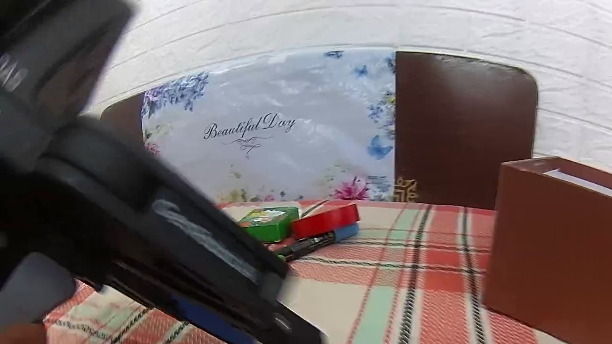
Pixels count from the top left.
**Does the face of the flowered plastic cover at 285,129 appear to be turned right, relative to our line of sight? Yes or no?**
No

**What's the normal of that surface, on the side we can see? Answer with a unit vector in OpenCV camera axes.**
[-0.32, 0.11, -0.94]

